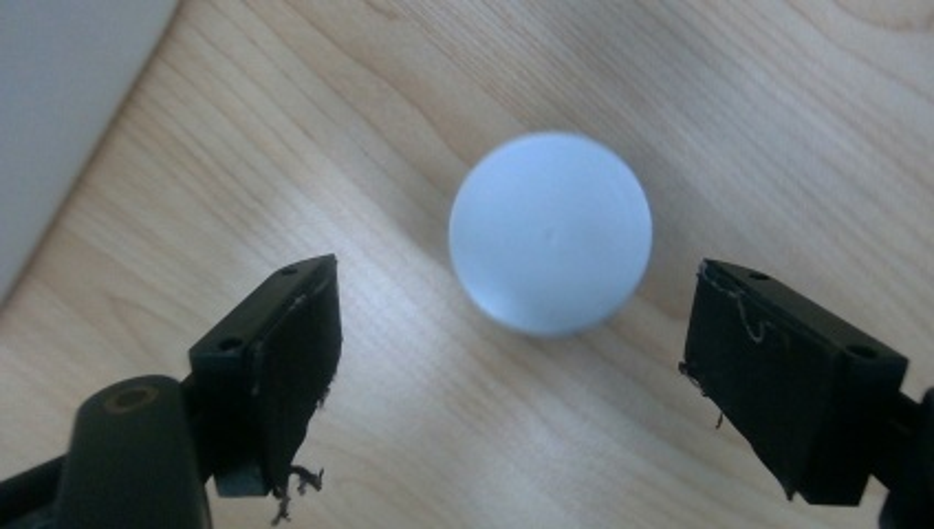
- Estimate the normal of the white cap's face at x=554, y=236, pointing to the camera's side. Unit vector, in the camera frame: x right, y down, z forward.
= [-0.05, 0.21, -0.98]
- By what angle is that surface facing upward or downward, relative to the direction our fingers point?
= up by 6 deg
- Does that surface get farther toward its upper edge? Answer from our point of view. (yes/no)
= no
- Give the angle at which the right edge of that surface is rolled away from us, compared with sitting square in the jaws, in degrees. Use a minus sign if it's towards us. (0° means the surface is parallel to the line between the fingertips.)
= -3
